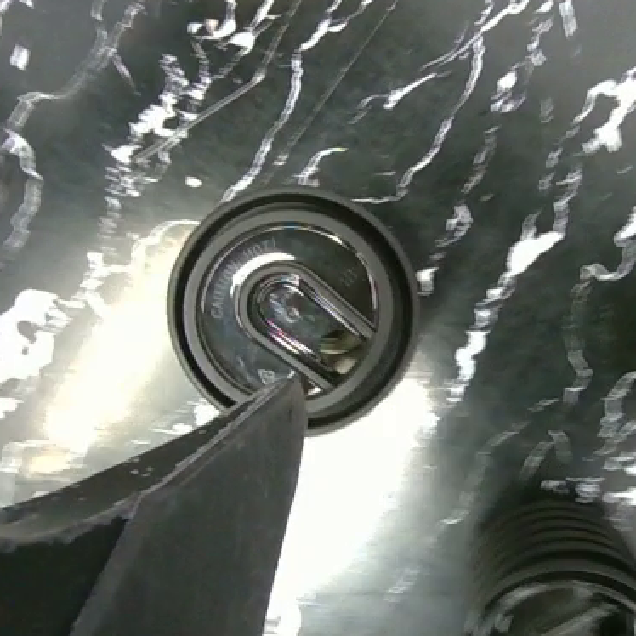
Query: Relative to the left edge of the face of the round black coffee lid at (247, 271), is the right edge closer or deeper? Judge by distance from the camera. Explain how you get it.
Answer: Normal (right, down, forward): (-0.08, 0.07, -0.99)
Result: Closer.
